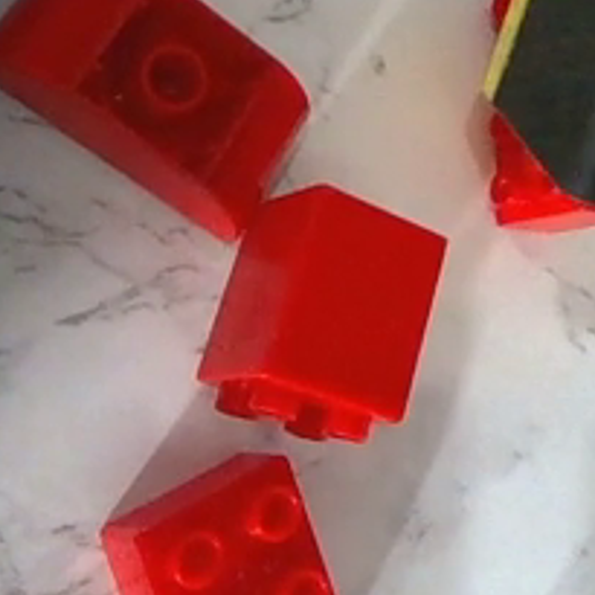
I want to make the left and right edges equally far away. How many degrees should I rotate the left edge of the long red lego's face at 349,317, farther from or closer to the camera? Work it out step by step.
Normal (right, down, forward): [0.44, -0.07, -0.90]
Result: turn it 29 deg farther from the camera
